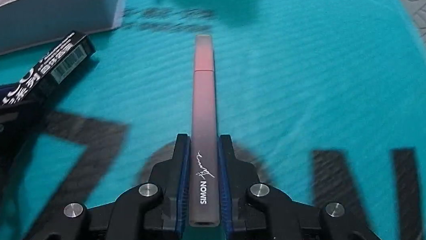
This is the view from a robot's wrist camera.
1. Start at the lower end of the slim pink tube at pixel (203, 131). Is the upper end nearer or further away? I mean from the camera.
Further away.
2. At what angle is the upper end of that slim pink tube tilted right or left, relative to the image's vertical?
0 degrees.
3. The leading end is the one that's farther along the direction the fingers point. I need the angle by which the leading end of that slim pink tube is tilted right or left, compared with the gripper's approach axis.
0 degrees.
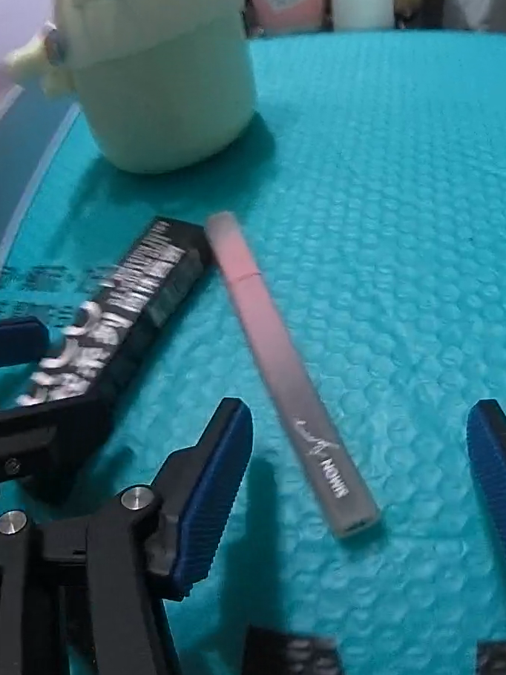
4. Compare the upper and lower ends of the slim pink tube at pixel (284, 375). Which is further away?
The upper end.
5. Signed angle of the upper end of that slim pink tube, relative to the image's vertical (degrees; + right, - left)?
-25
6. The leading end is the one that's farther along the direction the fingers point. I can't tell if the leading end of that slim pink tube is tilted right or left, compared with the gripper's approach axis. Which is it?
Left.
